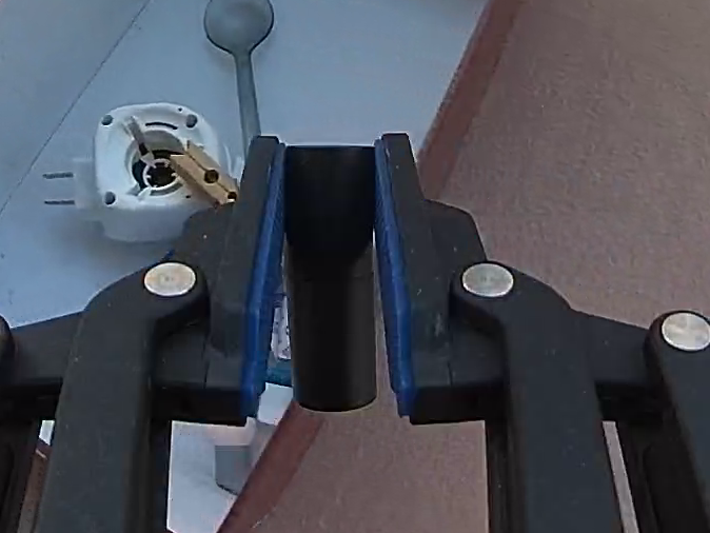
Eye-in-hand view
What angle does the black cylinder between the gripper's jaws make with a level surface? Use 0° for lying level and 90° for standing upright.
30°
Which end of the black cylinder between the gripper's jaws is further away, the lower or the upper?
the lower end
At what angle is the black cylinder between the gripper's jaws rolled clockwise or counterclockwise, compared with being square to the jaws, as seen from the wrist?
2° counterclockwise
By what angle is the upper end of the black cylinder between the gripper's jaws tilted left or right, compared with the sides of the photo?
2° left
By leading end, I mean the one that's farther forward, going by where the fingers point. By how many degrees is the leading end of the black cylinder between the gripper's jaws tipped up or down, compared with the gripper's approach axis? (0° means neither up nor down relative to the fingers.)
69° up
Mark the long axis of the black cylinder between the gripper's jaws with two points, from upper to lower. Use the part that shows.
326,145 and 337,410
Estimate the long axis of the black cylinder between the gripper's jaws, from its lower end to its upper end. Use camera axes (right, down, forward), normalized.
[-0.03, -0.95, -0.31]
